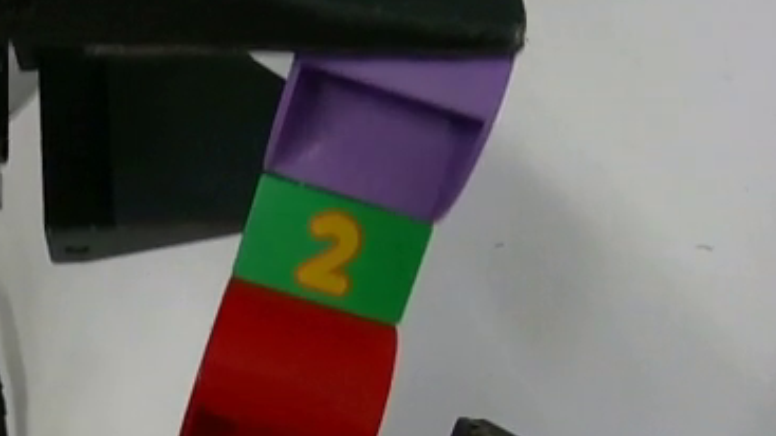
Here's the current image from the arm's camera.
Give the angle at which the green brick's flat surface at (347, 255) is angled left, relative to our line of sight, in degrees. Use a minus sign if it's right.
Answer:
-3
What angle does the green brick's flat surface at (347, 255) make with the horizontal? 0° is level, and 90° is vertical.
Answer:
43 deg
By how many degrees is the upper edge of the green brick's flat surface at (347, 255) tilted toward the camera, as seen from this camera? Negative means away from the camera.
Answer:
13
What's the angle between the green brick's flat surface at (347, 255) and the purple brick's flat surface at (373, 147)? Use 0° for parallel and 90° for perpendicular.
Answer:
17 deg
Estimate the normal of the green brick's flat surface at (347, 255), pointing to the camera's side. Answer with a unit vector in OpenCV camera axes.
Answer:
[0.10, 0.18, -0.98]
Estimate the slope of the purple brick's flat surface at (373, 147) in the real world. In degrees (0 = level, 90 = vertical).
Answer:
54 deg
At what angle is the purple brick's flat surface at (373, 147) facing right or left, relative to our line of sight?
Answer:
0 deg
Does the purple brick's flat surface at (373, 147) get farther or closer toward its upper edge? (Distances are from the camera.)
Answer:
closer
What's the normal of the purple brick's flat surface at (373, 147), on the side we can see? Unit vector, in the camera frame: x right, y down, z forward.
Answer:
[0.02, 0.45, -0.89]
